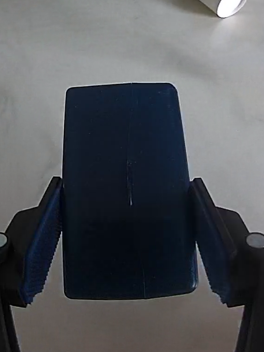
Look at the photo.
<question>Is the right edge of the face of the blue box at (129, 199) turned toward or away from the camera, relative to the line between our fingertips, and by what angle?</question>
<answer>Toward the camera by 1 deg</answer>
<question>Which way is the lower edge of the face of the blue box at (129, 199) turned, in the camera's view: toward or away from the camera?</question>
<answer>Toward the camera</answer>
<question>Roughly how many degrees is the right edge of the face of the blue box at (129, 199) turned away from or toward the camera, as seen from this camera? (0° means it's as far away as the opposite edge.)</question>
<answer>0 deg</answer>
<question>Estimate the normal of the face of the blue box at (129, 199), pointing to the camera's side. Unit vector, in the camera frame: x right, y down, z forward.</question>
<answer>[0.00, -0.26, -0.97]</answer>
